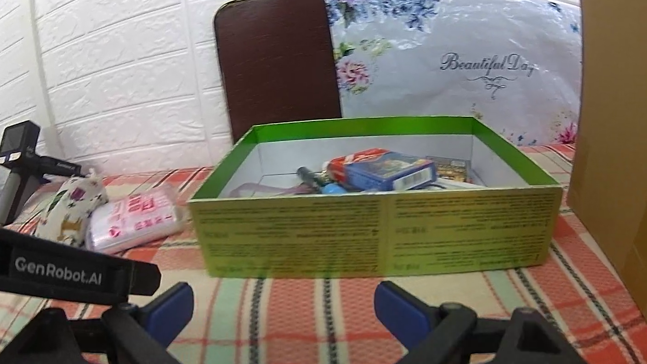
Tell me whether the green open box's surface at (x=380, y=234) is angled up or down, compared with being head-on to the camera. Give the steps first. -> Normal (right, down, forward): [-0.05, 0.42, -0.91]
Result: Down
